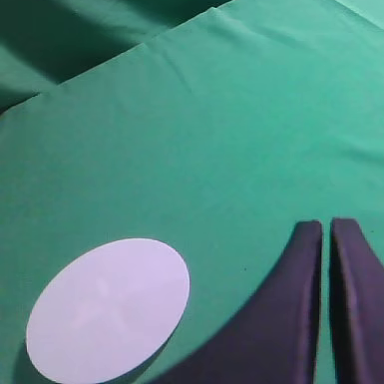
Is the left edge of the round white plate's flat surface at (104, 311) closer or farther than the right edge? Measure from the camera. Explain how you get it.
Normal (right, down, forward): [-0.30, -0.66, -0.69]
Result: Farther
